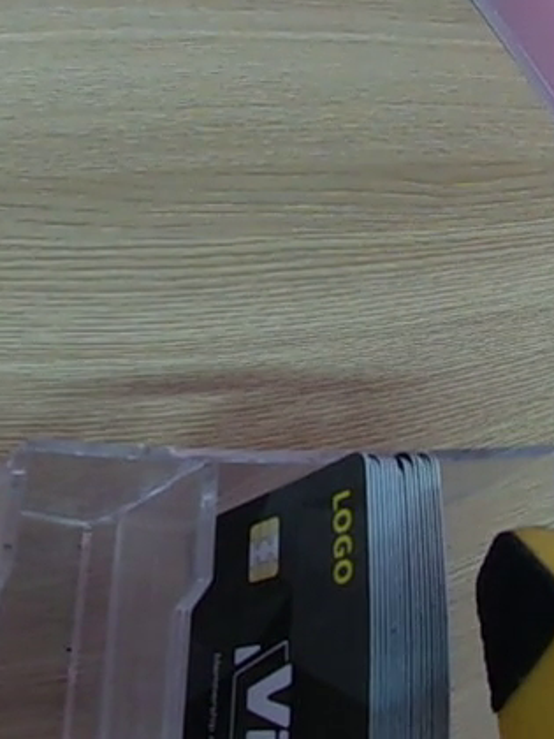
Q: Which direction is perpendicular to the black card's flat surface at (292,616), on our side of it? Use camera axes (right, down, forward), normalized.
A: [-0.75, -0.32, -0.58]
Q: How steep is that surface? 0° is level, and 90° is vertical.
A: 64°.
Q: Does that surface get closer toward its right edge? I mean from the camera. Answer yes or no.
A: Yes.
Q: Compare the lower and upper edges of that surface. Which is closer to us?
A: Lower.
